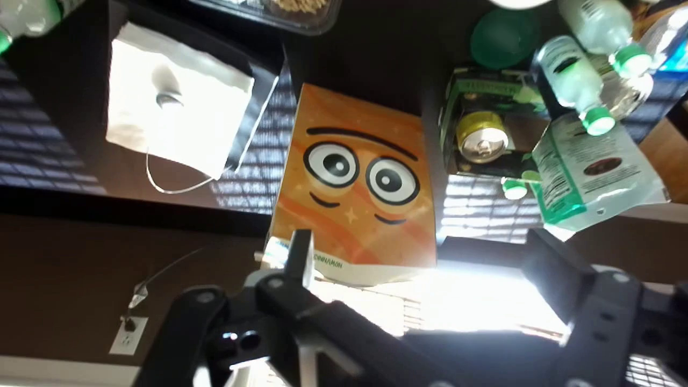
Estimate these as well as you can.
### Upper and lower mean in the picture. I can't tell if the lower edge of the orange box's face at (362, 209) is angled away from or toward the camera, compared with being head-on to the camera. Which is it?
toward

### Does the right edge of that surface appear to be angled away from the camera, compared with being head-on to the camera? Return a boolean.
true

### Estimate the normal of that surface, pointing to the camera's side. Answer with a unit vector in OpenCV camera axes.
[0.30, -0.56, -0.77]

